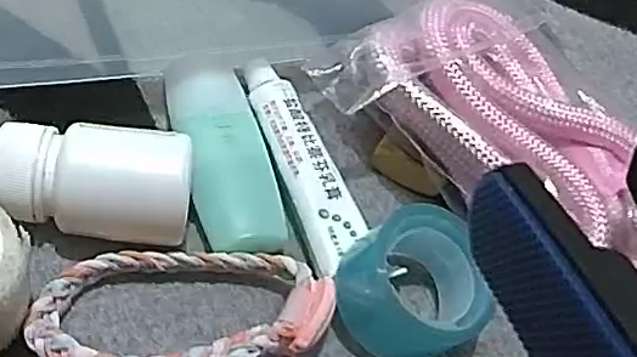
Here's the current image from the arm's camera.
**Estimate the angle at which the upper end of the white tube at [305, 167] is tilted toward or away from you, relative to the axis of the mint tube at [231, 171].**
4 deg toward me.

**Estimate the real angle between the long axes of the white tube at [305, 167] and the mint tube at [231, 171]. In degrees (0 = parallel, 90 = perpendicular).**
5 deg.

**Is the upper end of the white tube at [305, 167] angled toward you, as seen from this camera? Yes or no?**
No.

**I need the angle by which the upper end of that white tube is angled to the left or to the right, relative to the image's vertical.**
24 deg to the left.

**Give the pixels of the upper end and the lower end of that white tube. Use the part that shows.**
[258, 63] and [351, 270]

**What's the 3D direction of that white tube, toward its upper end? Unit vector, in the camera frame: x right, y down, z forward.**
(-0.38, -0.81, 0.44)

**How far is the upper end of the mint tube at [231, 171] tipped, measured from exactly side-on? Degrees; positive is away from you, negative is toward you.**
34

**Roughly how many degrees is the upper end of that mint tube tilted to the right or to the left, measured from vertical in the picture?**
16 deg to the left.

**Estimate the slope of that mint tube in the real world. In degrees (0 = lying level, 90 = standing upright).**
4 deg.

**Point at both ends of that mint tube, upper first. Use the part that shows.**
[202, 70] and [260, 271]

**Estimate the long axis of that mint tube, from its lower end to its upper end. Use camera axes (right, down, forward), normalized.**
(-0.30, -0.81, 0.50)

